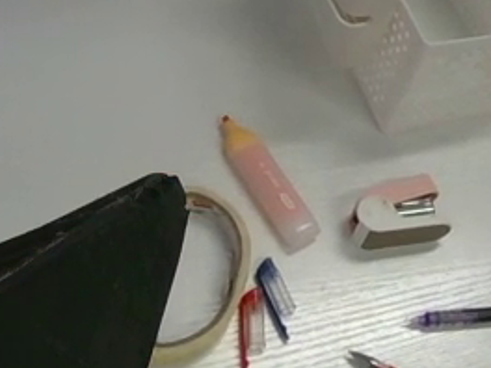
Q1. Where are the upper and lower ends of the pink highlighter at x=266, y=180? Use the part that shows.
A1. x=222, y=116 and x=309, y=244

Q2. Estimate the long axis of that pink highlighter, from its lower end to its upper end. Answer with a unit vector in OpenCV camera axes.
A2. x=-0.50, y=-0.77, z=0.39

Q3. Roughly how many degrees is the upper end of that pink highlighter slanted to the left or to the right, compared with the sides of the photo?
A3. 34 degrees to the left

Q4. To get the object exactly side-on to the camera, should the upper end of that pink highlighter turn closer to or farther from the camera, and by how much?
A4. turn it 23 degrees closer to the camera

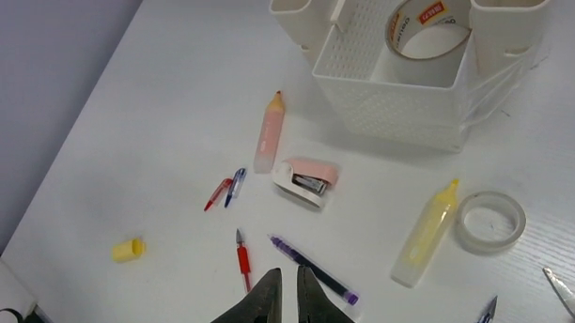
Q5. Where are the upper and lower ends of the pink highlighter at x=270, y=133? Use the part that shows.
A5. x=280, y=91 and x=261, y=174

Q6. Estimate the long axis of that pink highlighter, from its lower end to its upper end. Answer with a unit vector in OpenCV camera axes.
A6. x=0.20, y=-0.91, z=0.36

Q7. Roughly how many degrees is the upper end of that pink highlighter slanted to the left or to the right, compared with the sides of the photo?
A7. 13 degrees to the right

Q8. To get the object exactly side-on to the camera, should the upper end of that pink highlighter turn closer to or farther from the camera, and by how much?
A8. turn it 25 degrees closer to the camera

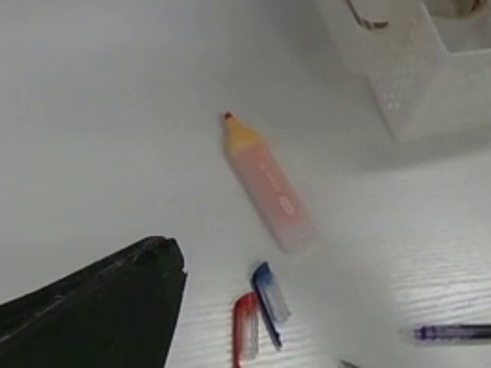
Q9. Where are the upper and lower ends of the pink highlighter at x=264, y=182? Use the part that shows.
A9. x=225, y=114 and x=303, y=248

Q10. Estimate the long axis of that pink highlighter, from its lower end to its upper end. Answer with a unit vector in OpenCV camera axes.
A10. x=-0.46, y=-0.81, z=0.37

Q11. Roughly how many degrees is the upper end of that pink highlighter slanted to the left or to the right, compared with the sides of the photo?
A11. 30 degrees to the left

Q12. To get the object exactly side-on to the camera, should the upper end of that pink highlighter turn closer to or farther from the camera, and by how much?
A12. turn it 21 degrees closer to the camera

